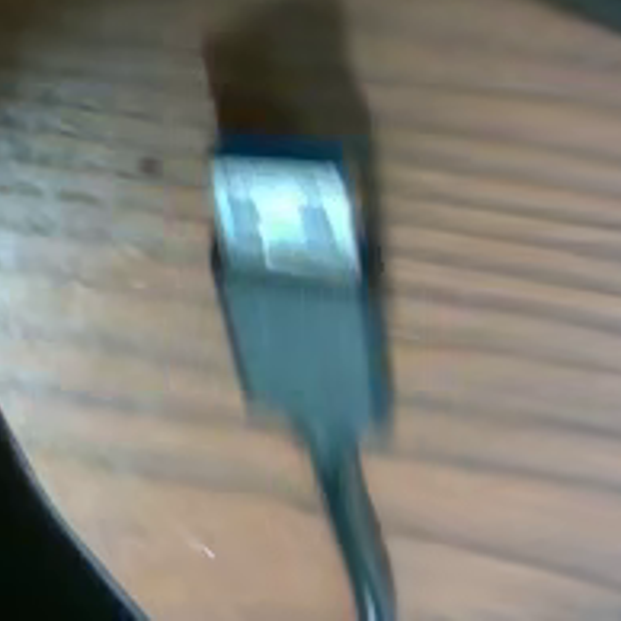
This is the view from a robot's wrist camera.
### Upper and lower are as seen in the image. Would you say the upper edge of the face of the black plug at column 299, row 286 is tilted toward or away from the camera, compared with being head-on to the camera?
Toward the camera.

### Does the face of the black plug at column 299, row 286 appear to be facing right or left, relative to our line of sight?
Right.

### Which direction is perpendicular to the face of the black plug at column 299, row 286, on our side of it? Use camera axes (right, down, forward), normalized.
(0.23, 0.71, -0.67)

